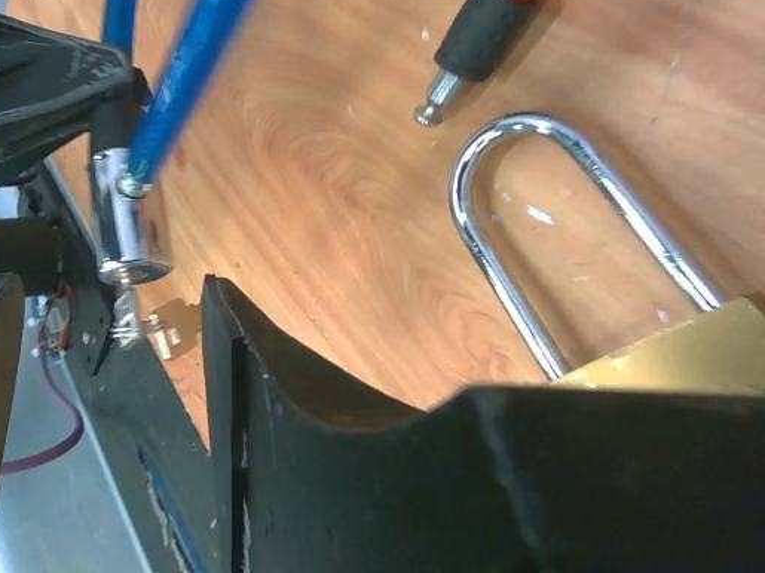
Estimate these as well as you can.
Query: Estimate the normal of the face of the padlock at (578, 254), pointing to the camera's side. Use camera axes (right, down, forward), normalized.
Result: (-0.66, 0.12, -0.74)
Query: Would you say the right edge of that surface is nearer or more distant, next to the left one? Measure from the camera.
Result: nearer
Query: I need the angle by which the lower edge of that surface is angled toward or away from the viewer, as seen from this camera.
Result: away by 6 degrees
